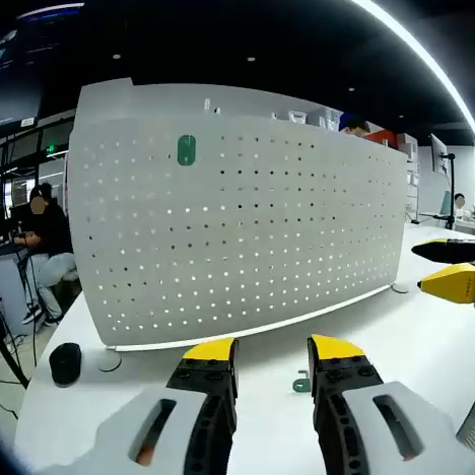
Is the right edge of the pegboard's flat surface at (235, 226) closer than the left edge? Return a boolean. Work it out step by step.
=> Normal (right, down, forward): (0.26, 0.20, -0.94)
Result: false
